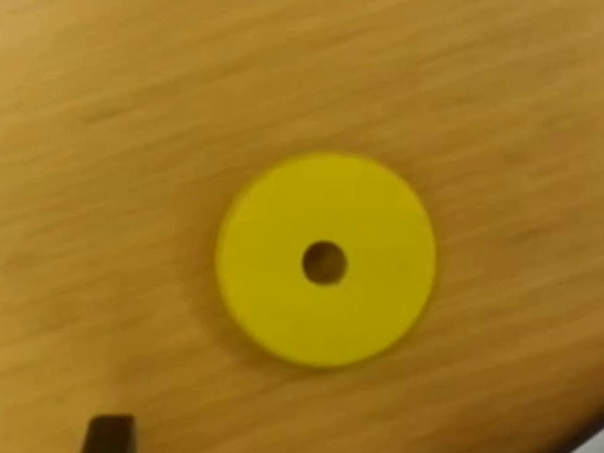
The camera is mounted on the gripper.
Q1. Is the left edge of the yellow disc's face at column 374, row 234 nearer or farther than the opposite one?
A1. nearer

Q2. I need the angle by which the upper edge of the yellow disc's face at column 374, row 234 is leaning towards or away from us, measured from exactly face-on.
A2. 2° towards us

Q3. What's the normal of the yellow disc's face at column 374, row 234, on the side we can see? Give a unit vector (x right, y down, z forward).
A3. x=0.08, y=0.03, z=-1.00

